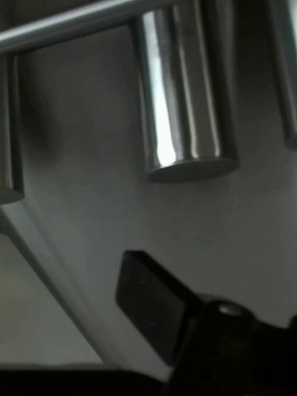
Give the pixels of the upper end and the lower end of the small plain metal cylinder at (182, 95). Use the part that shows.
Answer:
(173, 4) and (191, 181)
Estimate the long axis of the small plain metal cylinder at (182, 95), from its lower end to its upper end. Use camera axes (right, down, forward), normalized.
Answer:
(-0.08, -0.97, 0.24)
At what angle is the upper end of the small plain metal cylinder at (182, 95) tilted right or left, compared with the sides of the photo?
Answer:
left by 6 deg
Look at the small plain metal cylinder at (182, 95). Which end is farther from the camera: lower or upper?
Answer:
the upper end
